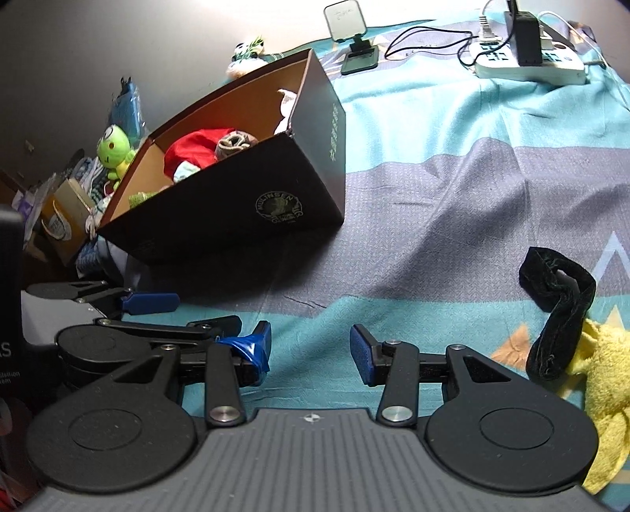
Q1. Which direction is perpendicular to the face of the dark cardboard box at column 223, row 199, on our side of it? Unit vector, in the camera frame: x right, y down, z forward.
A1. [-0.05, 0.85, -0.53]

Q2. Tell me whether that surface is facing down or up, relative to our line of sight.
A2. Down.

